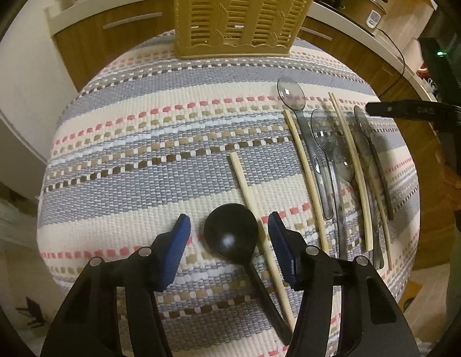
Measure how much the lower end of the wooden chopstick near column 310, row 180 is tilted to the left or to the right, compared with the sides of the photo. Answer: to the right by 16°
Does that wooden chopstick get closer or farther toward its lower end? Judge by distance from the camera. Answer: closer
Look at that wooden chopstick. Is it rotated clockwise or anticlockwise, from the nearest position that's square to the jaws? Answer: anticlockwise
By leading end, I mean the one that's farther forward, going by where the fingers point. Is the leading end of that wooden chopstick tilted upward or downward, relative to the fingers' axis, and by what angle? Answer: upward by 55°
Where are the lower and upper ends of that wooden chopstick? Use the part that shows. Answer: column 326, row 254 and column 285, row 108
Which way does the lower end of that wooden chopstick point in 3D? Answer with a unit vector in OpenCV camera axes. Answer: [0.16, 0.94, -0.32]
